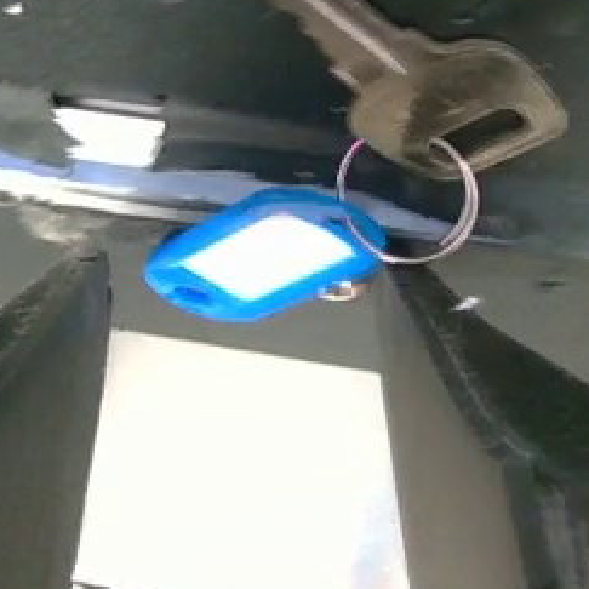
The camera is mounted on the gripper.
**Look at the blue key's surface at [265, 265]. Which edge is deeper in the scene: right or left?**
the left edge

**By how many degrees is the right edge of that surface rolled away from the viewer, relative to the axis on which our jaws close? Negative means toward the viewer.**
-12

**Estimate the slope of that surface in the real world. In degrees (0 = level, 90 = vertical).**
6°

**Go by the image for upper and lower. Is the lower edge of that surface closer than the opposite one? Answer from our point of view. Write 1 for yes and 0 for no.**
0

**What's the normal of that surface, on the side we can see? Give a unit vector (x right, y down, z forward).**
[-0.19, 0.82, -0.53]

